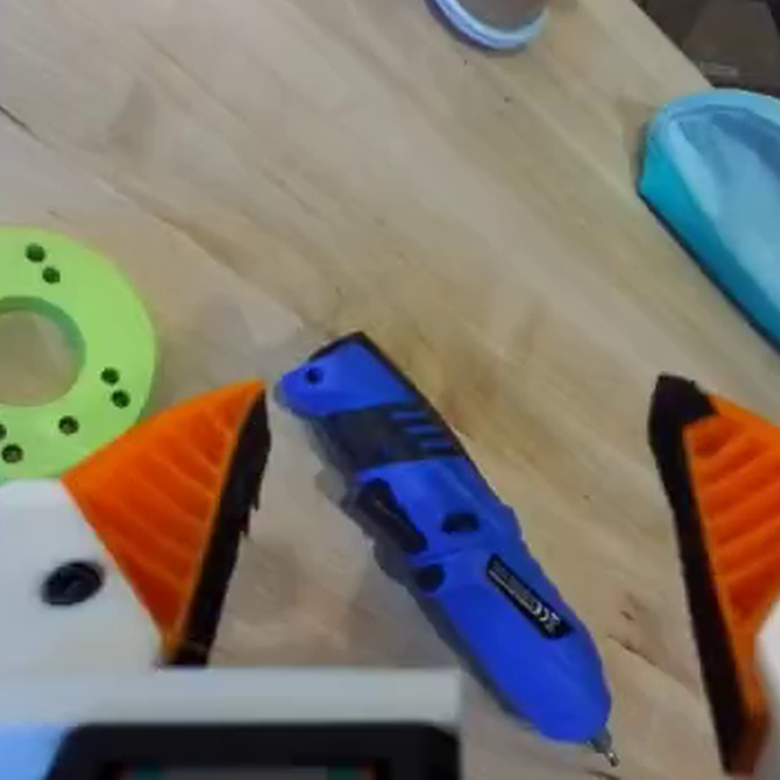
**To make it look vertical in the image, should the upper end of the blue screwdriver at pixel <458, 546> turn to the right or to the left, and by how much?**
turn it 35° right

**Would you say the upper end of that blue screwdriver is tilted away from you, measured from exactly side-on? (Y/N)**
N

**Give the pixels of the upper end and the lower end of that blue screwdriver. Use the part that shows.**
<322, 348> and <611, 768>

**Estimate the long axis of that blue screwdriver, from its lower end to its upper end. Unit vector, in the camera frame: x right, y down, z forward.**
x=-0.56, y=-0.82, z=-0.09

